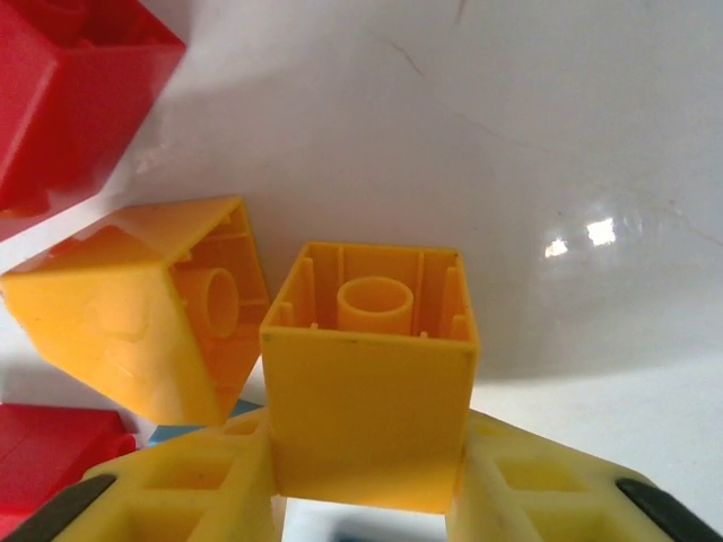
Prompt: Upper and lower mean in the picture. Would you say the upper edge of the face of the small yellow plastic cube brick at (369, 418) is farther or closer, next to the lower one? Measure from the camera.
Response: closer

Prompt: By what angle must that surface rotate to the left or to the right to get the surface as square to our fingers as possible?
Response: turn it 4° right

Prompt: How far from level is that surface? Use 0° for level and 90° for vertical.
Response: 4°

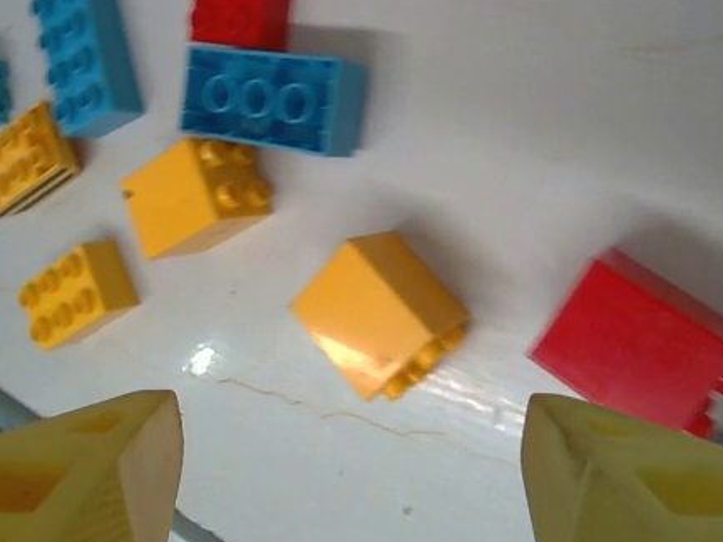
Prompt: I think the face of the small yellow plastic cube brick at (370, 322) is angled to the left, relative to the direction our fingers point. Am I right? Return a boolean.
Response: true

